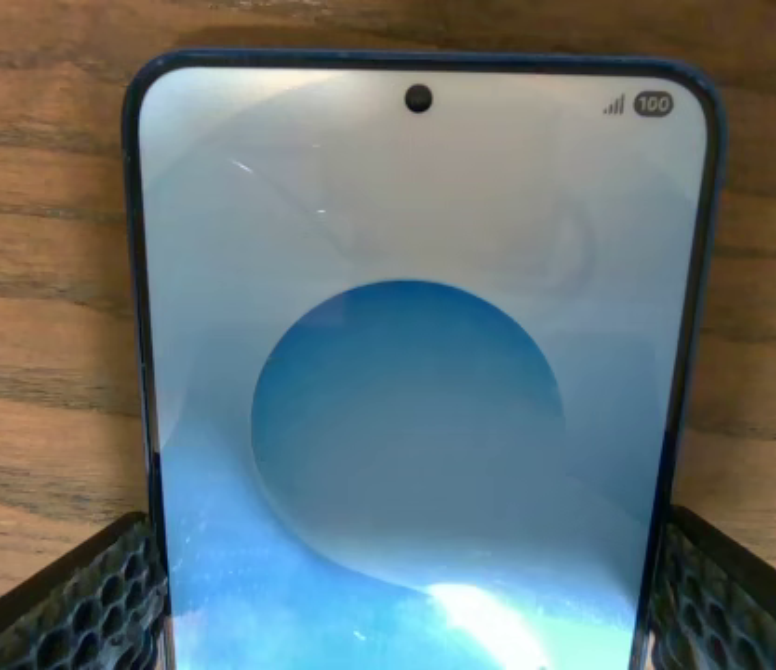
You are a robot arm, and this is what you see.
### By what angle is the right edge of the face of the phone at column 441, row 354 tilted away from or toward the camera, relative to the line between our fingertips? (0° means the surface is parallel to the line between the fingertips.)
toward by 2 degrees

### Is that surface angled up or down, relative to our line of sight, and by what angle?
down by 17 degrees

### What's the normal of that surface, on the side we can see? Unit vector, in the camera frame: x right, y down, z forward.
x=-0.04, y=0.26, z=-0.96

